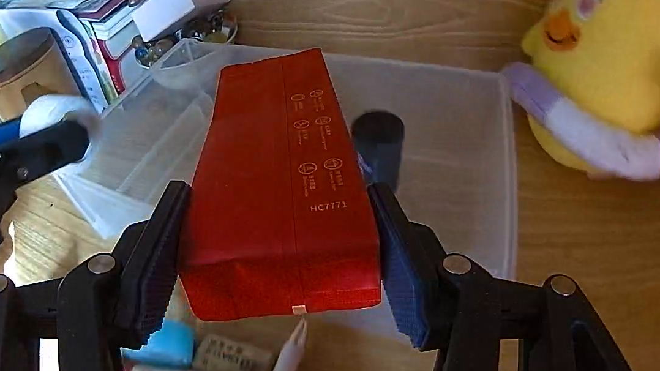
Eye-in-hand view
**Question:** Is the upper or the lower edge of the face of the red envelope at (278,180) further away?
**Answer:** Upper.

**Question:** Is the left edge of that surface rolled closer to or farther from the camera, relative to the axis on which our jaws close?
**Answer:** Farther.

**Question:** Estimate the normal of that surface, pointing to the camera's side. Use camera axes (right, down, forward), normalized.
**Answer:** (-0.06, -0.73, -0.68)

